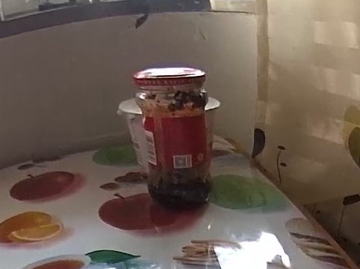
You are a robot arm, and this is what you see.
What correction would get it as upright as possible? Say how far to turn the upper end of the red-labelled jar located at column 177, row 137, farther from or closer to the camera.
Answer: turn it closer to the camera by 1 deg
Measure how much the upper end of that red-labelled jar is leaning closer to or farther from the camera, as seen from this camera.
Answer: closer to the camera by 16 deg
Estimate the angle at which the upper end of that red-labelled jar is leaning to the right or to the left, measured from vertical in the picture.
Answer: to the left by 4 deg
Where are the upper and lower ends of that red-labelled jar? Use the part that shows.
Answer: column 171, row 67 and column 181, row 209
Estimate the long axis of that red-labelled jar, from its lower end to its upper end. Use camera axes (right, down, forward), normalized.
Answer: x=-0.03, y=-0.96, z=-0.27
